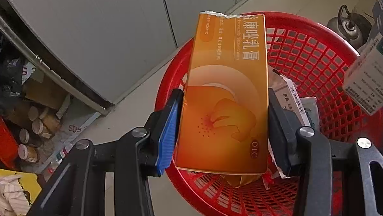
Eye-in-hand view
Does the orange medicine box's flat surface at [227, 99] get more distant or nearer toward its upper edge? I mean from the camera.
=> More distant.
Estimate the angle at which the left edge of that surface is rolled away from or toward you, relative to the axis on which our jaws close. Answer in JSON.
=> {"direction": "away", "degrees": 5}
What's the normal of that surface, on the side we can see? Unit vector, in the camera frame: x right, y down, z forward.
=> [-0.21, -0.27, -0.94]
